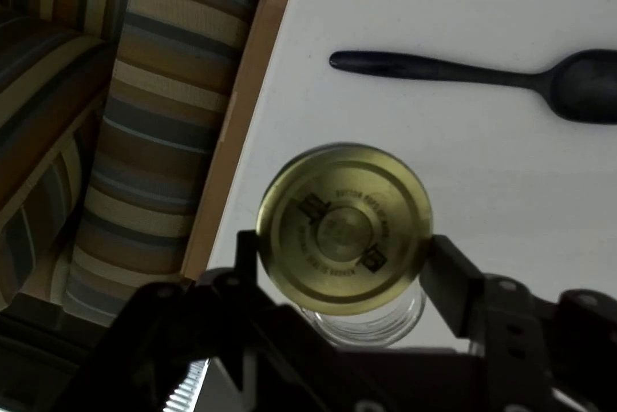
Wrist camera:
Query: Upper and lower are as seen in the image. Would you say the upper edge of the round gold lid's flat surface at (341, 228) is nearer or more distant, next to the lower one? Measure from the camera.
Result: Nearer.
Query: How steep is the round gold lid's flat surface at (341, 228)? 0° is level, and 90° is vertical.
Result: 8°.
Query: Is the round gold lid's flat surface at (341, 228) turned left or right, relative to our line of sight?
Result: Right.
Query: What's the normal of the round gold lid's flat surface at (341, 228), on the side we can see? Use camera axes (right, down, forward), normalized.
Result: x=0.08, y=0.15, z=-0.99
